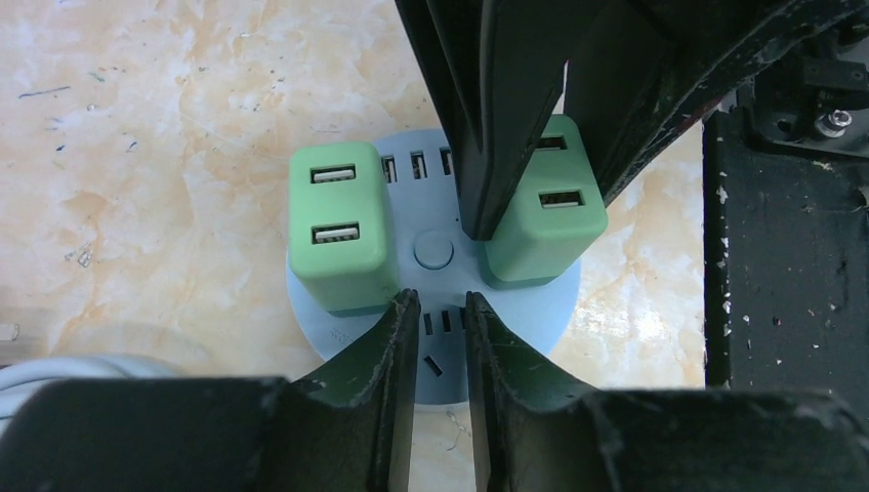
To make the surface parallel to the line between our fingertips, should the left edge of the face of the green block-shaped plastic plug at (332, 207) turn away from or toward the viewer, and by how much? Turn it 1° away from the viewer
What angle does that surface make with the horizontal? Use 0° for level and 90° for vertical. 2°
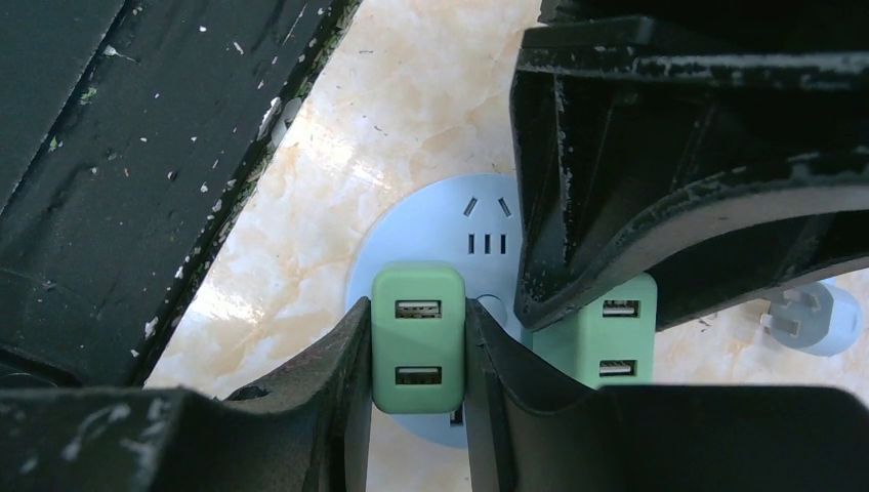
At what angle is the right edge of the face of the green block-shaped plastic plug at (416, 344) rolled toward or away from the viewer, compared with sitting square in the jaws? 4° away
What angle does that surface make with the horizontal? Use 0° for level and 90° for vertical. 11°
